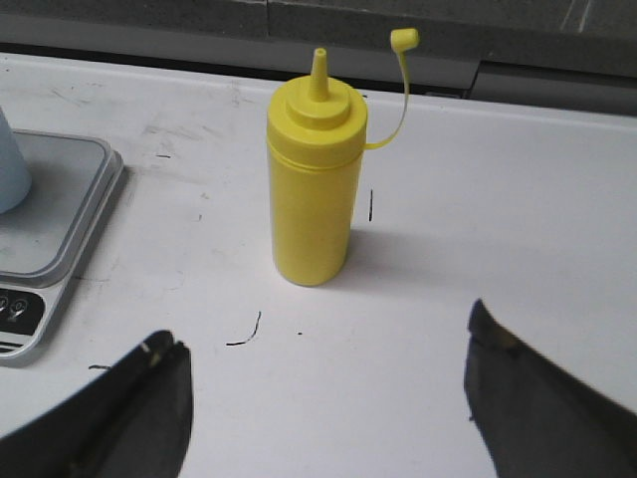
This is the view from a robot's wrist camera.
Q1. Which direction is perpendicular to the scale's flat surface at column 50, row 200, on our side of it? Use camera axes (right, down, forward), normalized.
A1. (0.08, -0.52, -0.85)

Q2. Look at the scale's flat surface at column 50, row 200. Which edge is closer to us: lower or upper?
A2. Lower.

